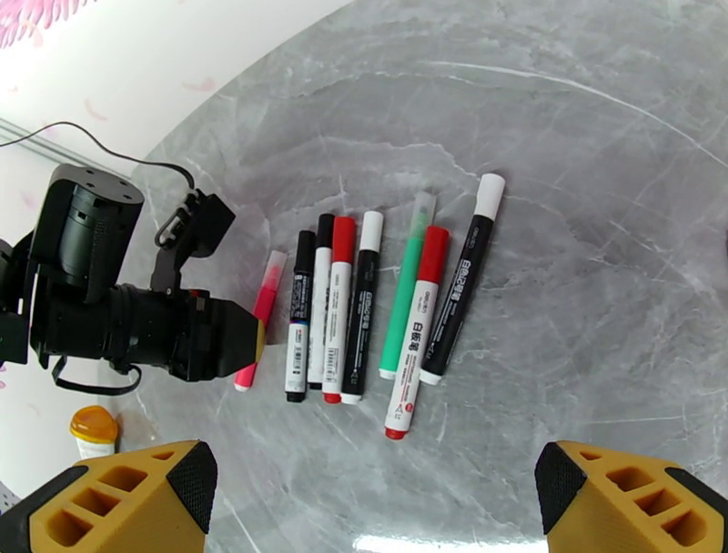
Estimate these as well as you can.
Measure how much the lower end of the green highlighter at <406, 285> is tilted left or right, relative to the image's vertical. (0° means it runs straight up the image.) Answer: 12° left
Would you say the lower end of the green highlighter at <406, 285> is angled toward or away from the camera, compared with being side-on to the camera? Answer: Toward the camera
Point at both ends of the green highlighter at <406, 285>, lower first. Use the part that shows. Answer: <385, 378> and <426, 192>
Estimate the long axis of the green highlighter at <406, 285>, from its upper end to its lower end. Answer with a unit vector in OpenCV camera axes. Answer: [-0.23, 0.96, -0.16]
